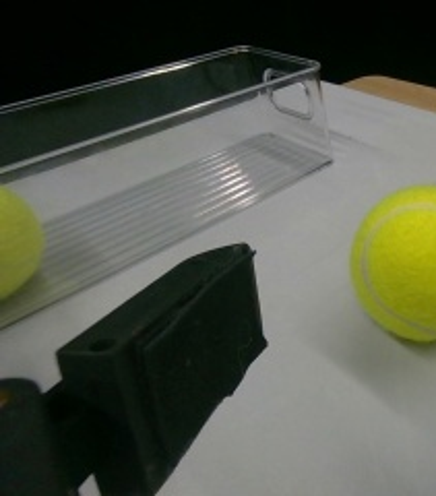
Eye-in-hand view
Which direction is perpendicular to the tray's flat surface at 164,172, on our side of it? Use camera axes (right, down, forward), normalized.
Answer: x=0.50, y=0.43, z=-0.75
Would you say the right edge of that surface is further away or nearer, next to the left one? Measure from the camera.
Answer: Further away.
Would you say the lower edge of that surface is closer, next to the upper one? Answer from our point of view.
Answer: No.
